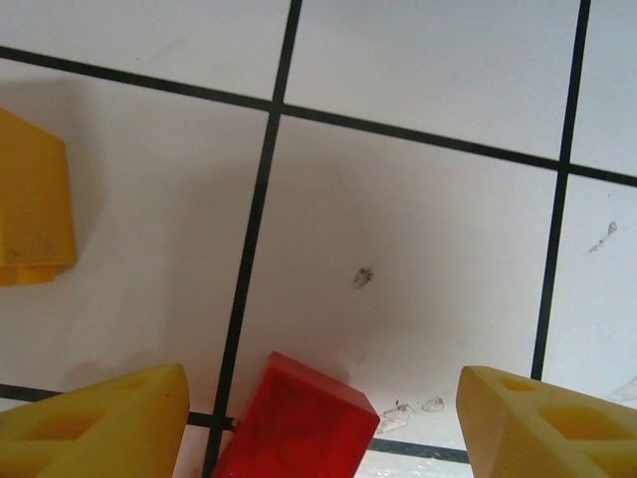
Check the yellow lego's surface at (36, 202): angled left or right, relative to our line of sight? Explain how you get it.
Normal (right, down, forward): (0.99, -0.13, -0.02)
Result: right
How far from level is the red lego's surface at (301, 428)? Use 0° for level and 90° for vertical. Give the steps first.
Normal (right, down, forward): (0.03, -0.07, -1.00)
Up: (0.09, -0.06, -0.99)
Result: 3 degrees
